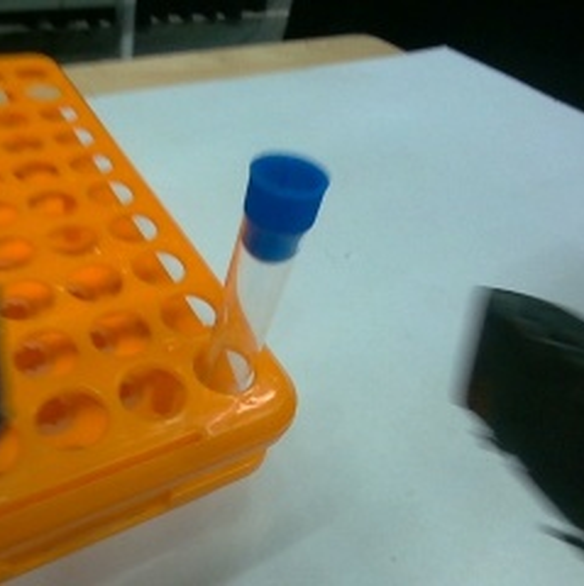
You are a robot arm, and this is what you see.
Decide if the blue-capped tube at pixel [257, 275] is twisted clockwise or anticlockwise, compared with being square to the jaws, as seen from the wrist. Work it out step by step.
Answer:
Ends: lower [217, 390]; upper [299, 157]
Axis, upper to lower (right, down, forward): (-0.28, 0.65, 0.70)
Fingers: (-0.19, -0.30, 0.93)
Result: clockwise
